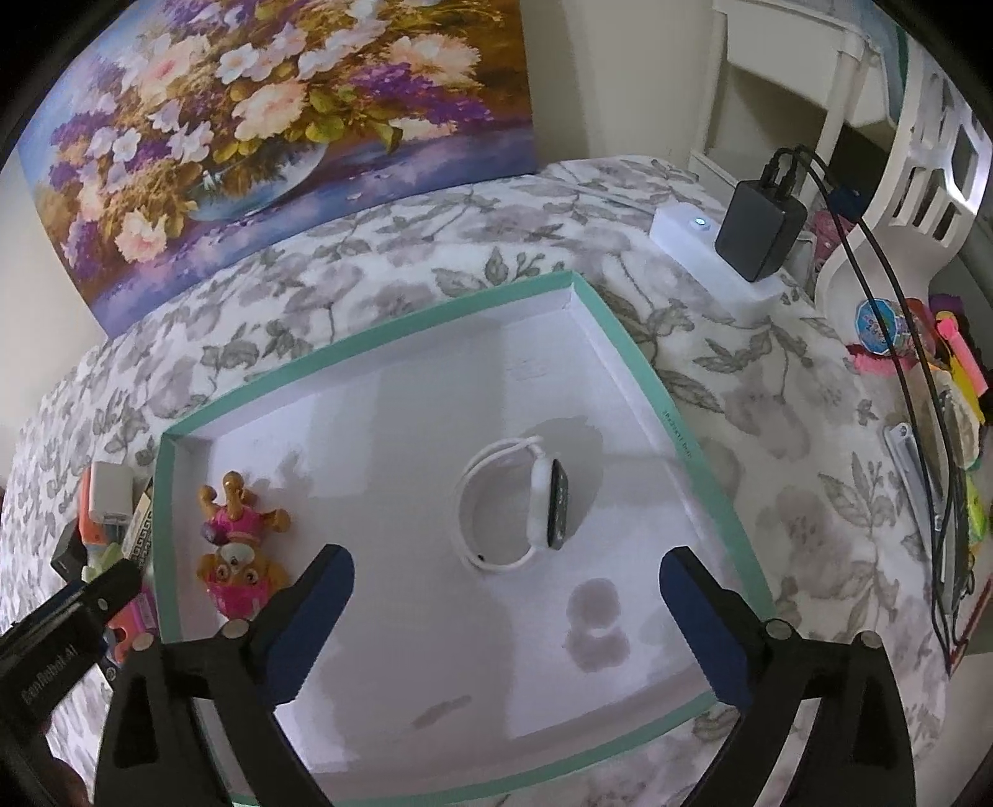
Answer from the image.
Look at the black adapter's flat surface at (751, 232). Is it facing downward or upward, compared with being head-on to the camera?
Downward.

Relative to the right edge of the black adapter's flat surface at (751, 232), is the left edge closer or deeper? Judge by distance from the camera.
Deeper.

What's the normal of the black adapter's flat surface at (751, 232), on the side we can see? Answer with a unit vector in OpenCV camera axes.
(-0.86, 0.49, -0.18)

